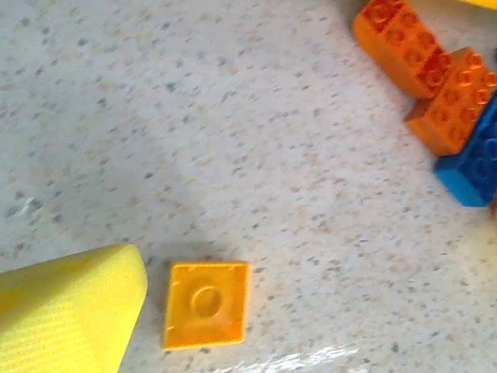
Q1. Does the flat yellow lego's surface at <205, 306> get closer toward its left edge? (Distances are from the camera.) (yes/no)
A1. yes

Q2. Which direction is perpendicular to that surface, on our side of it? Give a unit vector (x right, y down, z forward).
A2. [0.25, -0.03, -0.97]

